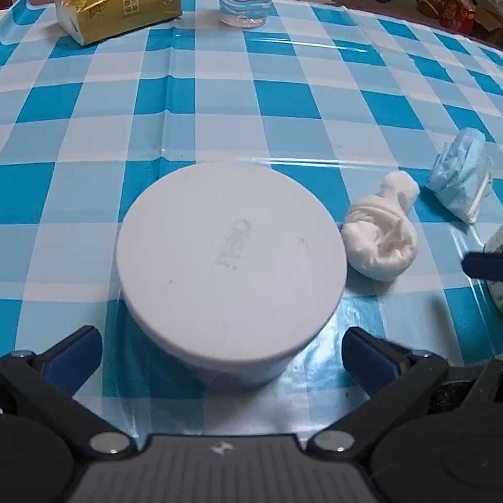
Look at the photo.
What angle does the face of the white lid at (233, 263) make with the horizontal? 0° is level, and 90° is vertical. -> 1 deg
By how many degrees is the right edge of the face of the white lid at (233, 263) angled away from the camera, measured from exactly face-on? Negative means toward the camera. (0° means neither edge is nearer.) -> 7
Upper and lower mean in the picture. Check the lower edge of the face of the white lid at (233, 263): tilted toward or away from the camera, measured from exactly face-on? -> Toward
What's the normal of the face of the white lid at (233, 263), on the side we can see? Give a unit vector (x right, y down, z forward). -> [0.15, -0.51, -0.85]
